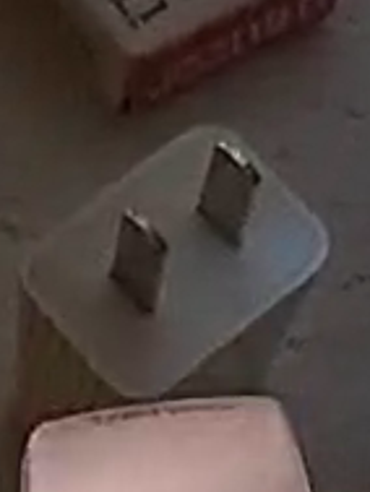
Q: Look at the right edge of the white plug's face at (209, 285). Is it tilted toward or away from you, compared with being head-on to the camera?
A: away from me
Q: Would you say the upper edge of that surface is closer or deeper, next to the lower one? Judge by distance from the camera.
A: deeper
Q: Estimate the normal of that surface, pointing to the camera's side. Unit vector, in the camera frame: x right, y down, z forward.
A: [0.16, -0.35, -0.92]
